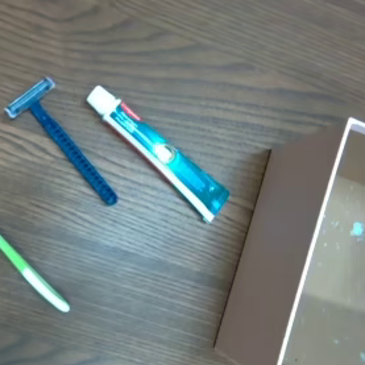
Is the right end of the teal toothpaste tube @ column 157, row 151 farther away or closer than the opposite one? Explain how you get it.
Ends: right column 221, row 210; left column 92, row 91
Axis, left to right (right, down, forward): x=0.71, y=0.66, z=0.23
Result: Farther away

